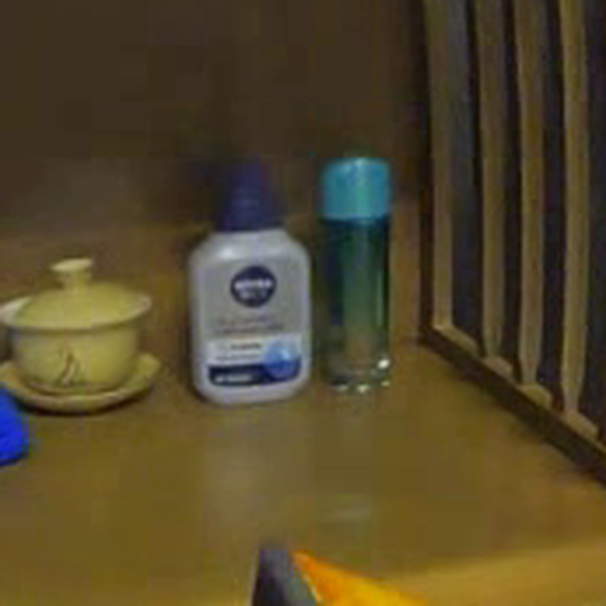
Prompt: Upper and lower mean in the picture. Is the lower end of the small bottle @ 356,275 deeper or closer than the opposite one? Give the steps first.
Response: Ends: lower 356,394; upper 353,156
Axis, upper to lower (right, down, forward): (0.03, 0.95, 0.32)
Result: deeper

